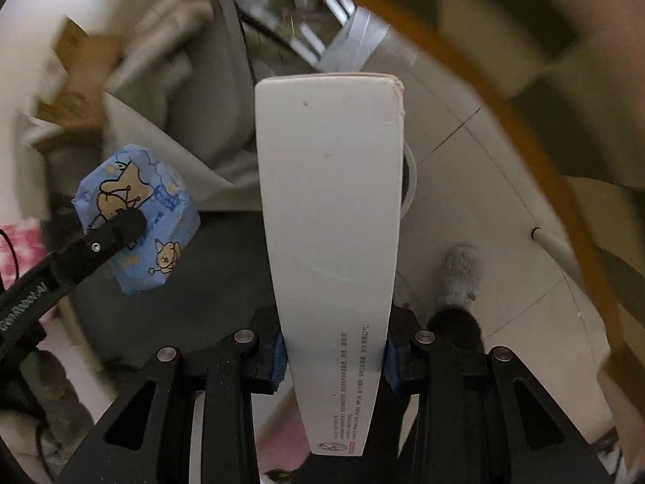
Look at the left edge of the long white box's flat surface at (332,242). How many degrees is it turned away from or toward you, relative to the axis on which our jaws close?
away from me by 2 deg
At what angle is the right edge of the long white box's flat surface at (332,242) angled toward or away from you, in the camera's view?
toward me by 2 deg
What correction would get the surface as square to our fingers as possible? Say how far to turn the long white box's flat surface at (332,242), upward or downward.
turn it upward by 4 deg
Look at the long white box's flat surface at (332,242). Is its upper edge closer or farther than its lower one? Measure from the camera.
closer
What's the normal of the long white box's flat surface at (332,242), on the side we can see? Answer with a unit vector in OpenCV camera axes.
[-0.07, 0.40, -0.91]
